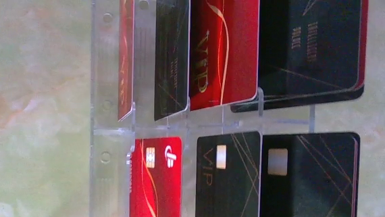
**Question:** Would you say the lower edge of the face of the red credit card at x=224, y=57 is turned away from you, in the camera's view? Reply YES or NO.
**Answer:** NO

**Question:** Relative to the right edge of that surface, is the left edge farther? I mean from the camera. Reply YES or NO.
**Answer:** YES

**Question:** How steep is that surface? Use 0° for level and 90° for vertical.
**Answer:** 63°

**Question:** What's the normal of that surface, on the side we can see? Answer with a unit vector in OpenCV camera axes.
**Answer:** (-0.77, -0.11, -0.63)

